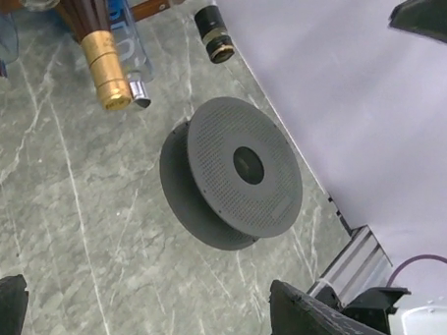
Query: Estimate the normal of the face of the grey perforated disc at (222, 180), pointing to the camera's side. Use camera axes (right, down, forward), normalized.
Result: (0.63, -0.39, -0.67)
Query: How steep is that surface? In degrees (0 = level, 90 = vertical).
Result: 0 degrees.
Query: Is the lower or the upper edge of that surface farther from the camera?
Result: The upper edge.
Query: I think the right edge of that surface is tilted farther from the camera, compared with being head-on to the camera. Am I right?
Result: Yes.
